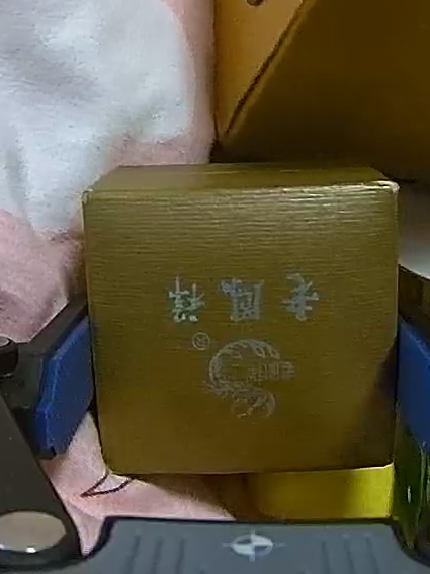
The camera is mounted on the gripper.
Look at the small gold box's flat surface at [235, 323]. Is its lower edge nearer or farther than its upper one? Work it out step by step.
Normal (right, down, forward): (-0.05, 0.22, -0.97)
Result: Farther
